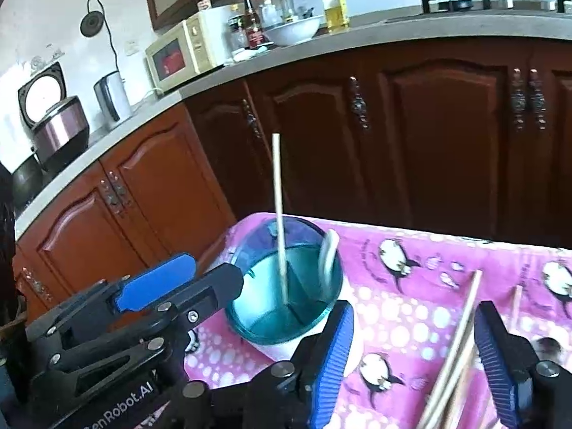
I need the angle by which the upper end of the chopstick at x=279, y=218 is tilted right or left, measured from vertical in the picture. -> 3 degrees left
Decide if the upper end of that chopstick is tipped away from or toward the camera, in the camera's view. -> Toward
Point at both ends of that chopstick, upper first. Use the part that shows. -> x=277, y=132 and x=287, y=304
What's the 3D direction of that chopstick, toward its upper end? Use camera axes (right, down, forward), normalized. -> [-0.06, -0.99, -0.14]
